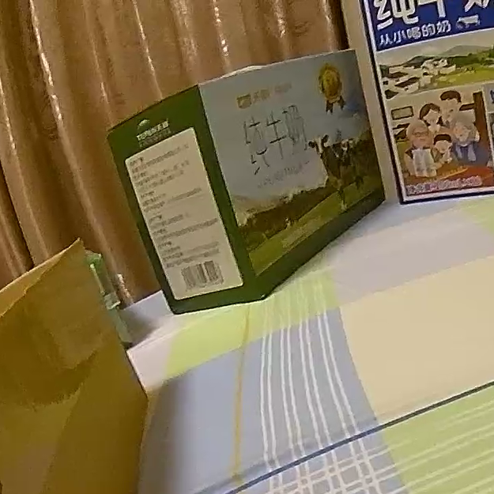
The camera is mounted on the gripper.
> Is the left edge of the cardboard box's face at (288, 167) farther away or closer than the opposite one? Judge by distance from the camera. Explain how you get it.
Normal (right, down, forward): (0.75, -0.14, -0.65)
Result: Closer
